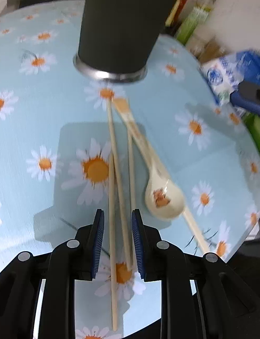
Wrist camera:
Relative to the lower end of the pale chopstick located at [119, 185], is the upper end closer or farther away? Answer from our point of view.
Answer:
farther away
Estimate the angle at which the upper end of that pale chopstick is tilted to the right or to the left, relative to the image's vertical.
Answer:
left by 7°
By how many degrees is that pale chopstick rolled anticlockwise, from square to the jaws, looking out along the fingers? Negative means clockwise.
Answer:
9
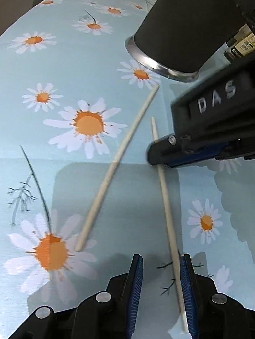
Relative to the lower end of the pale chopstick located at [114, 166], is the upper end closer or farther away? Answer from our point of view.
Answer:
farther away
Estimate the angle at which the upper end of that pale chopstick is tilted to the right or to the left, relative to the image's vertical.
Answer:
right by 26°
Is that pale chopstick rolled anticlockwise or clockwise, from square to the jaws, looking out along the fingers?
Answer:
clockwise
